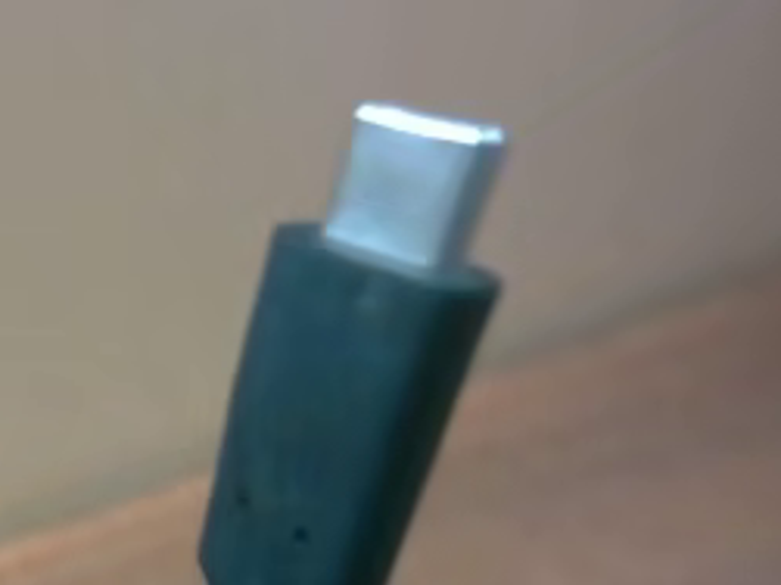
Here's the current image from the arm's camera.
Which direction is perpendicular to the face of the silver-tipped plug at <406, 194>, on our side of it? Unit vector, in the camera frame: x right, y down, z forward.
x=-0.34, y=0.06, z=-0.94

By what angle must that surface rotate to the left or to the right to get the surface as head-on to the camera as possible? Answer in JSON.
{"turn": "right", "degrees": 20}

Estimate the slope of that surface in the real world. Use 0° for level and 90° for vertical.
64 degrees

